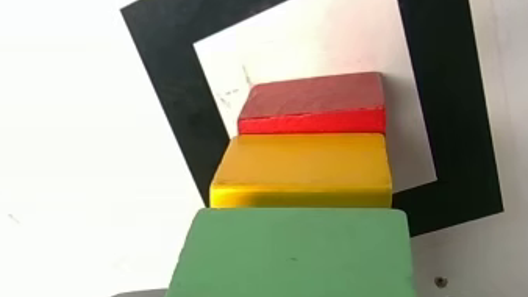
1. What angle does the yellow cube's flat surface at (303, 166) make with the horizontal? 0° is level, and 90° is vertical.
88°
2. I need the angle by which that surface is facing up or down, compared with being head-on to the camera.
68° up
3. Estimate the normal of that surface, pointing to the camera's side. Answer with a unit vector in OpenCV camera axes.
x=-0.04, y=-0.94, z=-0.35
